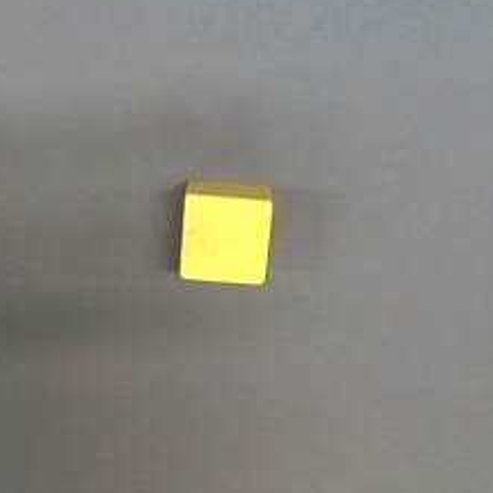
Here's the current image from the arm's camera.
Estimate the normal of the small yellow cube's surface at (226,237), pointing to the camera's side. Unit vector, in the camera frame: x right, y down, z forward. (0.00, 0.26, -0.97)
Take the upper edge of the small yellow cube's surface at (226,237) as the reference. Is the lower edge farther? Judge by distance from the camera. yep
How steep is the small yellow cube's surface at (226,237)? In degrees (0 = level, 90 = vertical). 1°
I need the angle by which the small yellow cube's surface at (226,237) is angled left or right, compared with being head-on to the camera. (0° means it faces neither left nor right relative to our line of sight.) 1° left
